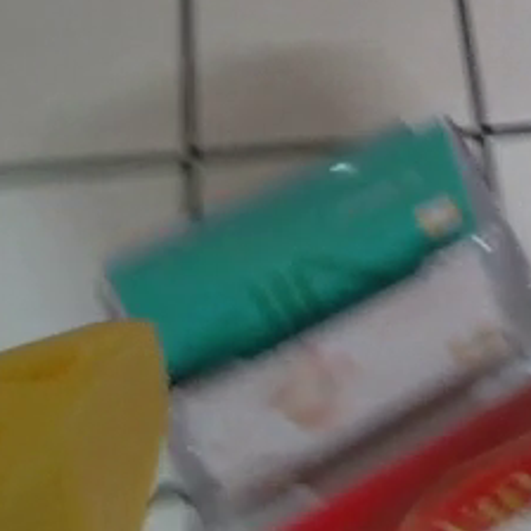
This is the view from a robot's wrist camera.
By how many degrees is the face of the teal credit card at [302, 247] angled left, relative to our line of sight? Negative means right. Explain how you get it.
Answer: Normal (right, down, forward): x=0.18, y=0.32, z=-0.93
Result: -13
